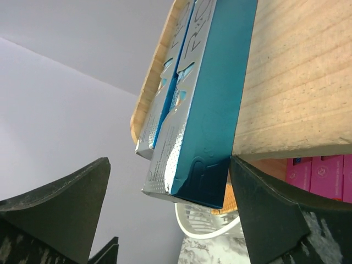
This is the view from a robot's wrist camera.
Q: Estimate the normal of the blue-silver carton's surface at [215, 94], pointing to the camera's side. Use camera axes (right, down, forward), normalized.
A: (0.45, -0.17, -0.88)
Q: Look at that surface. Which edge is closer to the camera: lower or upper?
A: the lower edge
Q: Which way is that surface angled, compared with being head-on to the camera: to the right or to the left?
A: to the right
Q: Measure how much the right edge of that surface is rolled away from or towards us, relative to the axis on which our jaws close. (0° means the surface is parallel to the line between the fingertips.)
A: away from us by 27°
